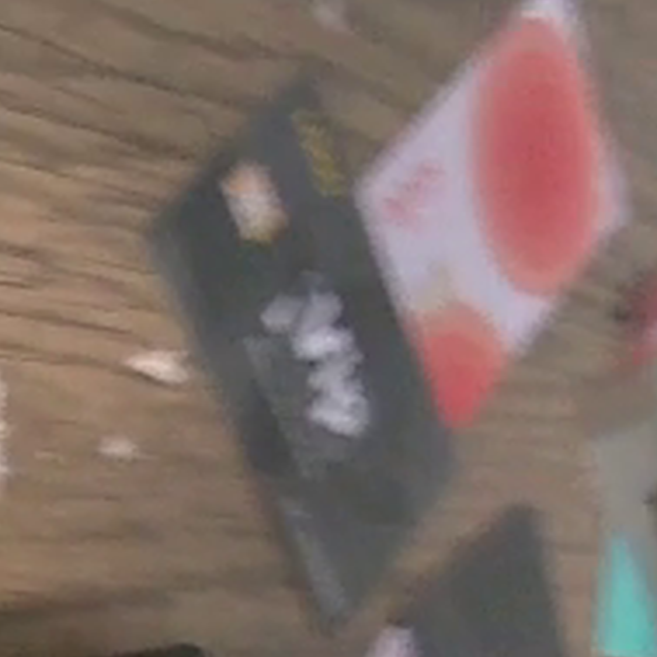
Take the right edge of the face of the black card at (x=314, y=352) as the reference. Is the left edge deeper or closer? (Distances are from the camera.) closer
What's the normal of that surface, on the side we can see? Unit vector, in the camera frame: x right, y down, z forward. (0.80, -0.10, -0.59)
